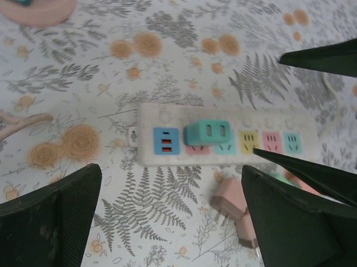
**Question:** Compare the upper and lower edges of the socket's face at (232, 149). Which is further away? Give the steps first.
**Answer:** Normal (right, down, forward): [0.38, -0.22, -0.90]
Result: Upper

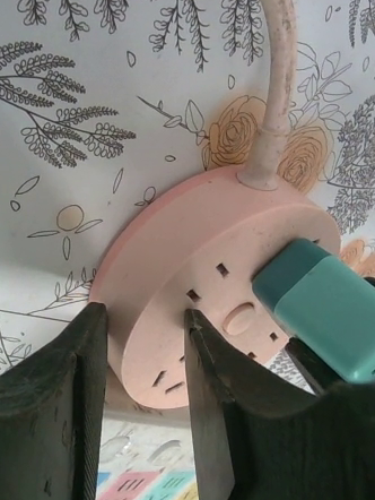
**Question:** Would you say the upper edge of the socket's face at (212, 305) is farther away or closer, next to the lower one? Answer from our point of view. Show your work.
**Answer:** Normal (right, down, forward): [0.52, 0.57, -0.64]
Result: Closer

